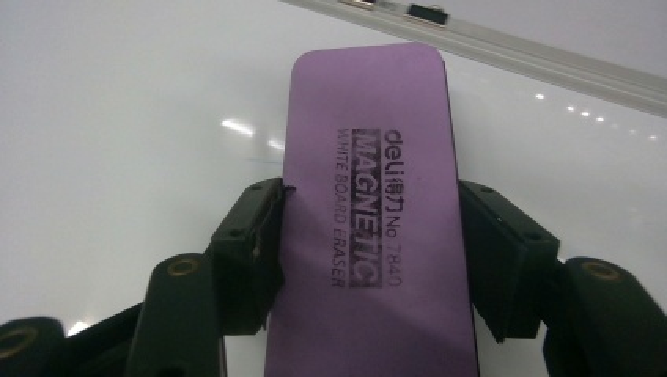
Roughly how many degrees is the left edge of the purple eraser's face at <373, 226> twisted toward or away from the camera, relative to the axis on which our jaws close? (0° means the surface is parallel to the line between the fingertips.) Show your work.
Normal (right, down, forward): (-0.12, -0.30, -0.95)
Line between the fingertips: (1.00, 0.01, 0.01)
Result: Away by 7 degrees
